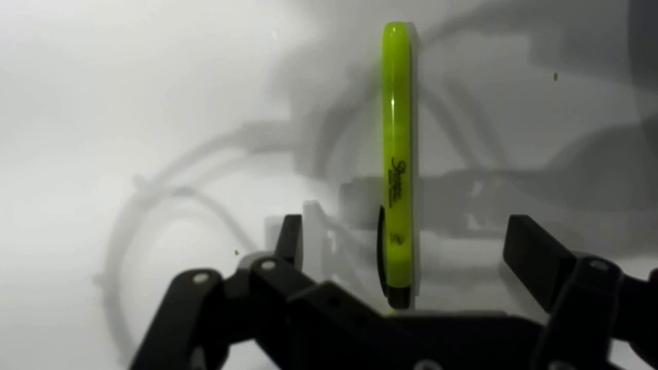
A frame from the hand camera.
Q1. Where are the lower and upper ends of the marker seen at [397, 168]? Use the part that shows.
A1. [396, 308] and [399, 22]

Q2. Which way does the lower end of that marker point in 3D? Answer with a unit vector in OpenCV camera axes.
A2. (0.04, 0.96, 0.27)

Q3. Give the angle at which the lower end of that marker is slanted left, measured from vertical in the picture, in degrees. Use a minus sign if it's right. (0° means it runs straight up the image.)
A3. 1

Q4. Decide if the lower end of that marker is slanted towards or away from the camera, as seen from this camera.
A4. away from the camera

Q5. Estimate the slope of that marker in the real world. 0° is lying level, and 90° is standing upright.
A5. 0 degrees

